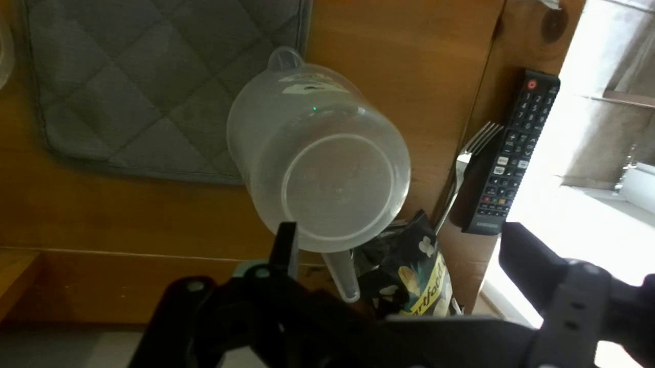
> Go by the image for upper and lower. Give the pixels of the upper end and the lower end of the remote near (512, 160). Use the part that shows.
(547, 73) and (480, 238)
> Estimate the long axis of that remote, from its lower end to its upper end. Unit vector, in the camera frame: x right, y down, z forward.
(0.22, -0.92, -0.33)
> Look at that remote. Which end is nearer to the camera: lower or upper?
The upper end
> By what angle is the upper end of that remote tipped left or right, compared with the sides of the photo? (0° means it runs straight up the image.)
22 degrees right
